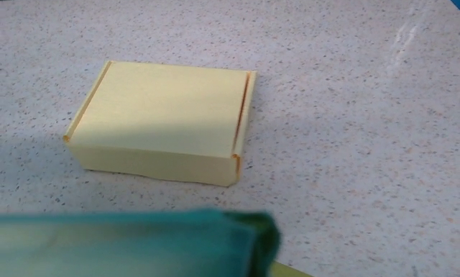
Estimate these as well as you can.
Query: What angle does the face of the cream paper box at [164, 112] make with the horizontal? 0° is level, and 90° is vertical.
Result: 1 deg
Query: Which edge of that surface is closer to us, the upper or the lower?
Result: the lower edge
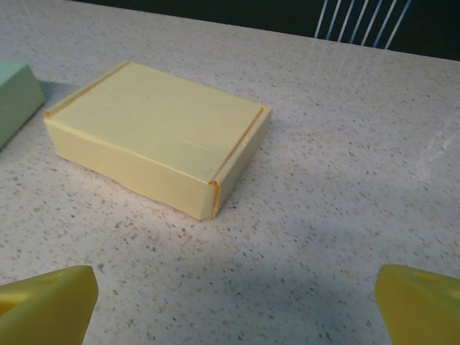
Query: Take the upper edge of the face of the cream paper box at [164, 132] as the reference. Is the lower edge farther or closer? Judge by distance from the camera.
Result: closer
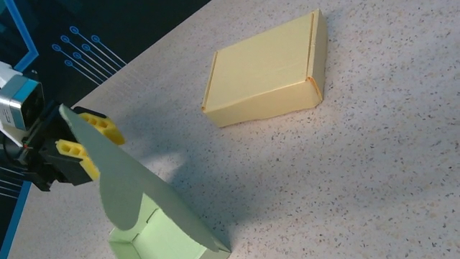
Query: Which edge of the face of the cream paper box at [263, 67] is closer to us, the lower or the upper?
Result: the lower edge
